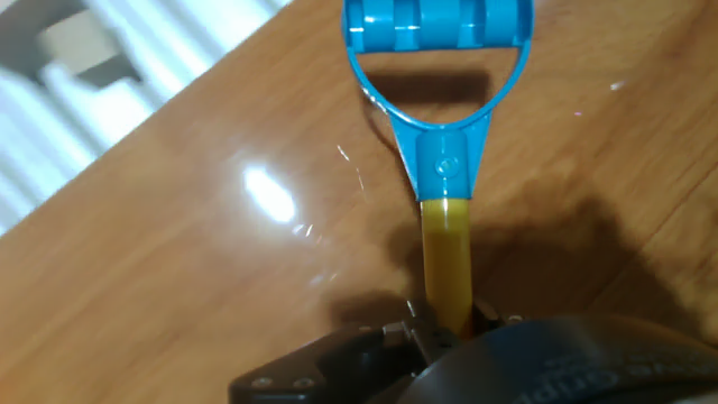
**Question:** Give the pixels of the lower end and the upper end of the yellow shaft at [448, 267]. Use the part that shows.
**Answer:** [454, 338] and [443, 199]

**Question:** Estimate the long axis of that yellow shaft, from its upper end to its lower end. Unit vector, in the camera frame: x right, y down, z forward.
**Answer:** (0.07, 1.00, -0.06)

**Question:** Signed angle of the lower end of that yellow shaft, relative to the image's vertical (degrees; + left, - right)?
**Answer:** -4

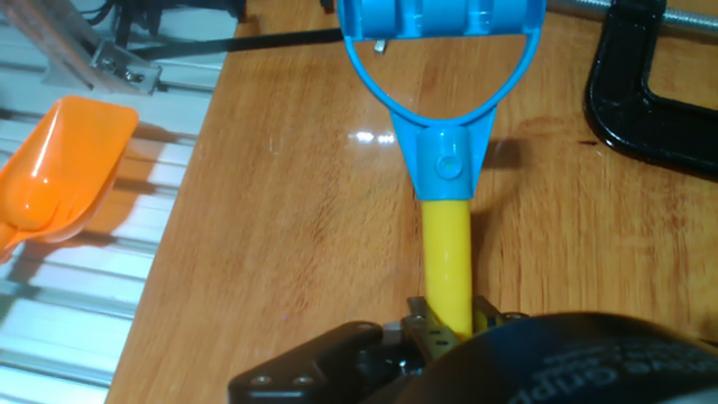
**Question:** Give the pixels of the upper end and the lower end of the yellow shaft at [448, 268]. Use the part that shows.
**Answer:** [444, 200] and [453, 339]

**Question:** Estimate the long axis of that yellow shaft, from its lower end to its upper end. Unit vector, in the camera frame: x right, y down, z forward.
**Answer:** (-0.07, -1.00, -0.05)

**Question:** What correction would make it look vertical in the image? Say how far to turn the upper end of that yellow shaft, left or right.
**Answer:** Turn it 4 degrees right.

